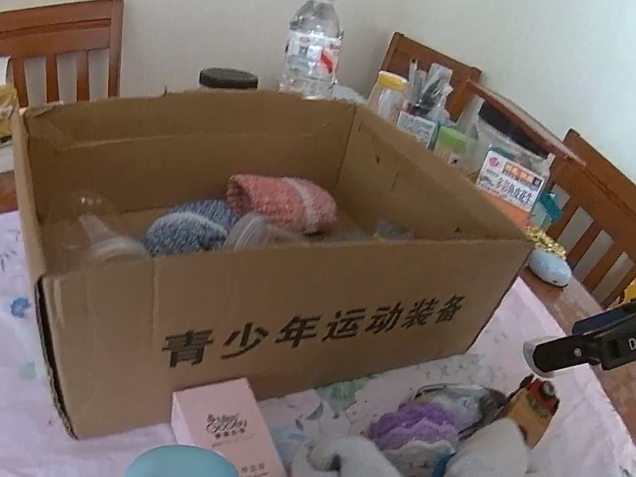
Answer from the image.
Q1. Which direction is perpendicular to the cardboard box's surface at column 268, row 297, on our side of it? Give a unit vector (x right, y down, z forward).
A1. [0.47, 0.57, -0.67]

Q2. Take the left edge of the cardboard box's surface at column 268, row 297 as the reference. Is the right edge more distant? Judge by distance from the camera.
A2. yep

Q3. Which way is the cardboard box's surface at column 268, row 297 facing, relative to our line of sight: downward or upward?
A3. downward

